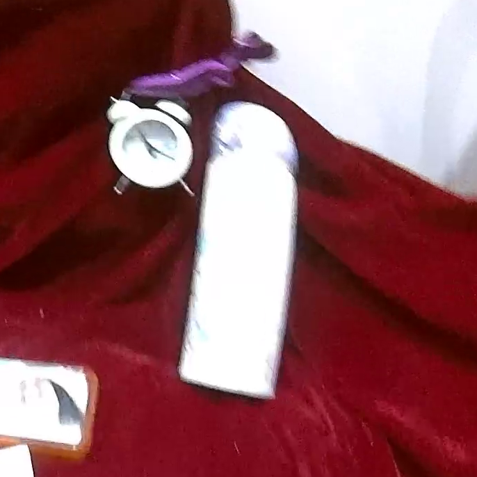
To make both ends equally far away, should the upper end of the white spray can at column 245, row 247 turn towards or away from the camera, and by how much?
Turn it towards the camera by 13°.
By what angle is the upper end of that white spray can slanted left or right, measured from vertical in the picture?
Right by 5°.
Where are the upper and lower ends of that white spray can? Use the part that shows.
column 252, row 103 and column 225, row 391
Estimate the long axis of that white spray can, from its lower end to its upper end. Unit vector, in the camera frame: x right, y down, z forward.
(0.12, -0.97, 0.22)
